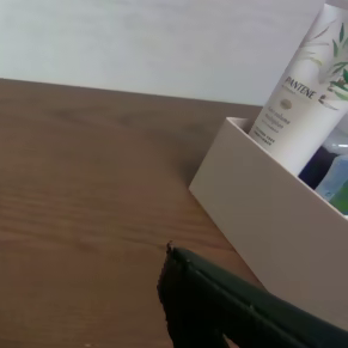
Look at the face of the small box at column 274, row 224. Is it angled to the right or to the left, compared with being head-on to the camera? Left.
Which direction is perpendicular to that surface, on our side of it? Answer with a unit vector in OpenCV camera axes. [-0.86, -0.01, -0.52]
